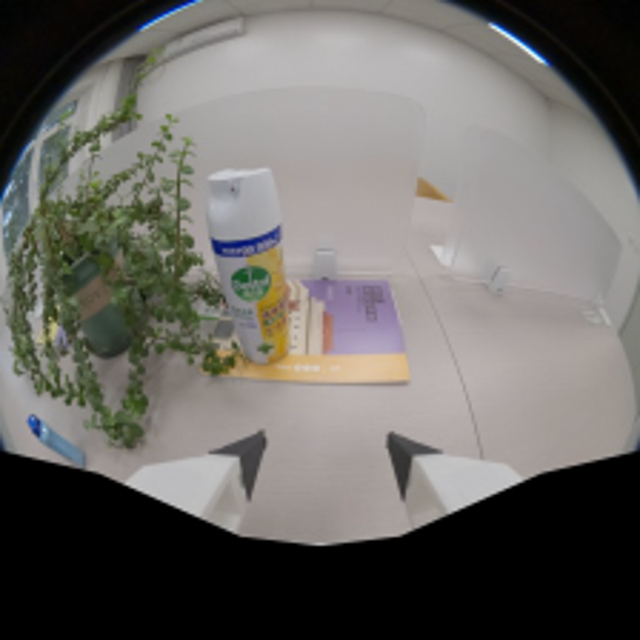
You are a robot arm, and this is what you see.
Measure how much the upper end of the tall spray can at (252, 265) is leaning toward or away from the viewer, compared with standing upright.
3 degrees away

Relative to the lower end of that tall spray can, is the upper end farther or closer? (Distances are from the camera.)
closer

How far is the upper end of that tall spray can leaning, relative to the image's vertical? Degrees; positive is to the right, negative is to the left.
-9

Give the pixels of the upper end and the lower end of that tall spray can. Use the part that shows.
(240, 168) and (270, 361)

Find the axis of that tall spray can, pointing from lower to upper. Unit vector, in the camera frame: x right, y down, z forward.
(0.01, -0.74, -0.68)

